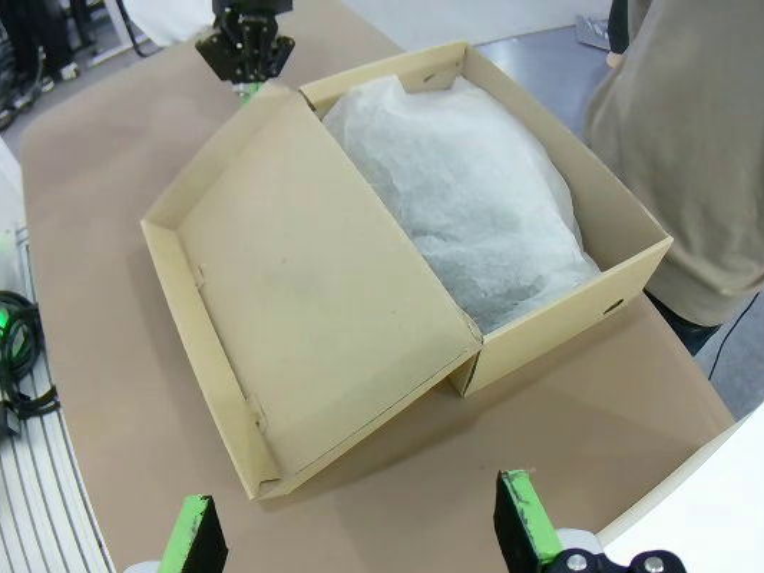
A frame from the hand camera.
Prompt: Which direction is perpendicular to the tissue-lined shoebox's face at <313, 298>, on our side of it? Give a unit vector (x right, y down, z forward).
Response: x=-0.55, y=-0.15, z=-0.82

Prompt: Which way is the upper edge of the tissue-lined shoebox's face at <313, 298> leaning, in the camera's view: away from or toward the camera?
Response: away

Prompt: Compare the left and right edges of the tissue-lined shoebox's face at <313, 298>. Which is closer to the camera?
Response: right

